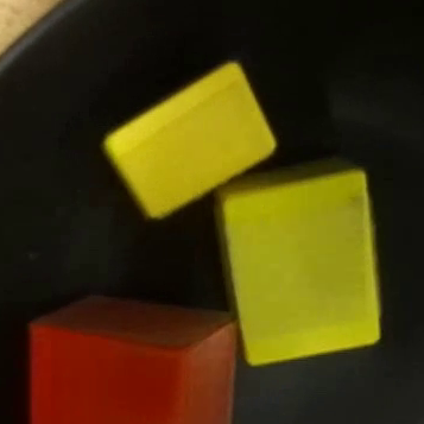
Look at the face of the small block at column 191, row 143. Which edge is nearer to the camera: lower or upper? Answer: Upper.
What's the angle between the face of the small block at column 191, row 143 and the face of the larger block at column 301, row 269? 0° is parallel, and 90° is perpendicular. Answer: 19 deg.
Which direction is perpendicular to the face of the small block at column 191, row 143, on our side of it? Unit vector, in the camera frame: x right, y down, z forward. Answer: (0.27, 0.48, -0.84)
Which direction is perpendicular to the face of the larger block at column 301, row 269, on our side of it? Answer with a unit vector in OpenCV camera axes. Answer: (0.07, 0.25, -0.97)
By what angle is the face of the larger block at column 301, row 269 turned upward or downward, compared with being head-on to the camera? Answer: Down by 19 deg.
